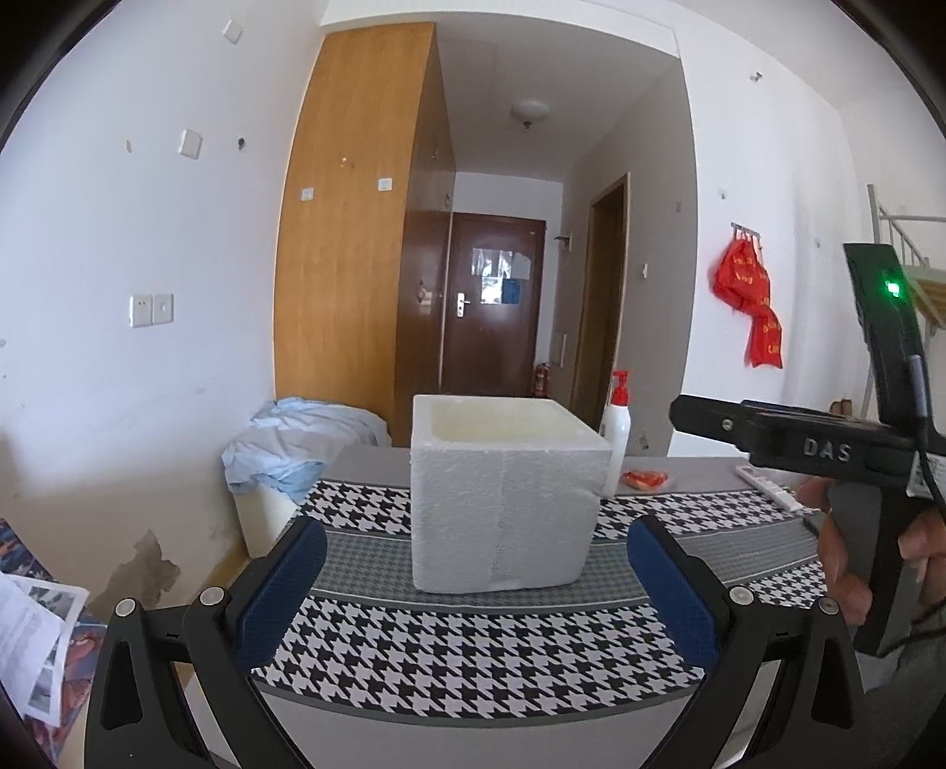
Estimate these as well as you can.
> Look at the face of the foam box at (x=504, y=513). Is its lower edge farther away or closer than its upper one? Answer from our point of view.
farther away
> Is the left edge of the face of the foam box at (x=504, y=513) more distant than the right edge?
no
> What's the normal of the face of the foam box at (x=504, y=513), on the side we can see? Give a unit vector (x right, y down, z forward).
x=0.14, y=0.22, z=-0.97
